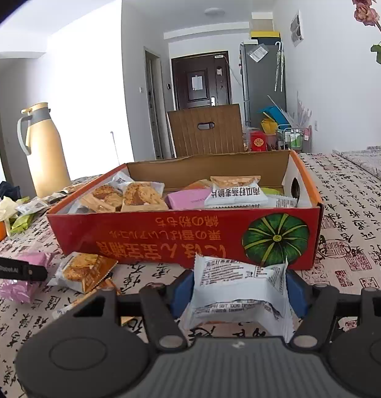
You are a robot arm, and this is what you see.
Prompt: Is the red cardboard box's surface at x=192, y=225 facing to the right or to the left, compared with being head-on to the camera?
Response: left

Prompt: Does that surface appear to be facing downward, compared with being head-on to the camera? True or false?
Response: true

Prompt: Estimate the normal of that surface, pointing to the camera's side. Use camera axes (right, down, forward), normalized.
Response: x=-0.27, y=0.45, z=-0.85

